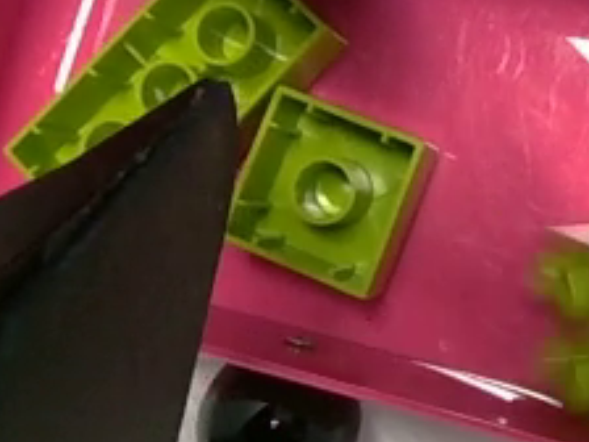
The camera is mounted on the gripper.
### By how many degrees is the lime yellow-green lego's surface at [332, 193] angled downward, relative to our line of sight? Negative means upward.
-5

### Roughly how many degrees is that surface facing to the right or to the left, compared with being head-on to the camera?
left by 5 degrees

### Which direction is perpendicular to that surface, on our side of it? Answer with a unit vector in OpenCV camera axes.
(-0.13, -0.07, -0.99)

